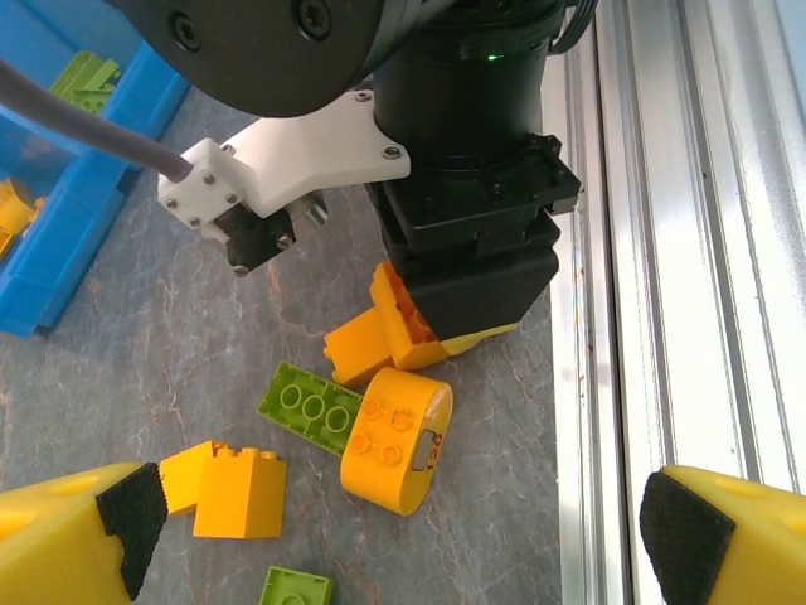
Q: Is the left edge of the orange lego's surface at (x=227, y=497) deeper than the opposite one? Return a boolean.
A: True
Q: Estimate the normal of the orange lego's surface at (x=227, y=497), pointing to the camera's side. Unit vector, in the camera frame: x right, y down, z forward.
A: (-0.34, -0.37, -0.87)
